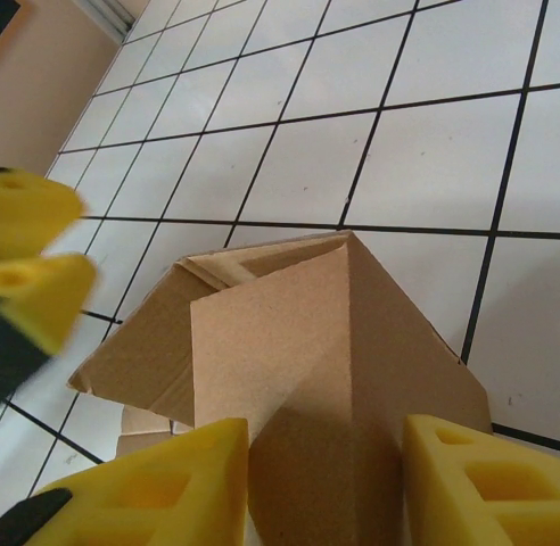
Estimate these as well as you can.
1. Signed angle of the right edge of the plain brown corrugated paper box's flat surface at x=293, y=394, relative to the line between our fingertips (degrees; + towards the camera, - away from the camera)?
33
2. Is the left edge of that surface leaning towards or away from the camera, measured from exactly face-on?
away from the camera
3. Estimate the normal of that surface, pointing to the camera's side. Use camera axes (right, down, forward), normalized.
x=-0.63, y=-0.28, z=-0.73
